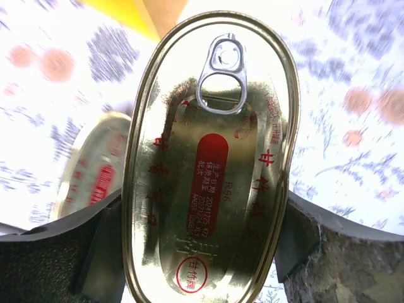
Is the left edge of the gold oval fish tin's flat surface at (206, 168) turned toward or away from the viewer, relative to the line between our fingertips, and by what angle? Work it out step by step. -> Normal (right, down, forward): [-0.05, -0.01, -1.00]
Line between the fingertips: [1.00, 0.00, -0.02]
Result: Away from the viewer by 2°
